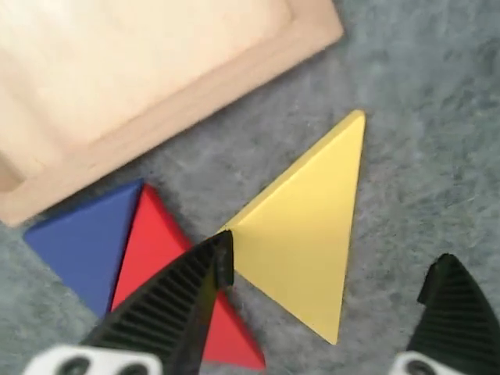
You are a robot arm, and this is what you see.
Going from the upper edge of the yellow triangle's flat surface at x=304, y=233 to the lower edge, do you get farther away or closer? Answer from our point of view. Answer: Farther away.
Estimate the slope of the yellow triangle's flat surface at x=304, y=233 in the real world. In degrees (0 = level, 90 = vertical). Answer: 1°.
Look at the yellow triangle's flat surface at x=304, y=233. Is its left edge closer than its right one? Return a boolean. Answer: True
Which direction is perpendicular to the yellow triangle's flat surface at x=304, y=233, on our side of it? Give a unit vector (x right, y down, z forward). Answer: (0.08, 0.43, -0.90)
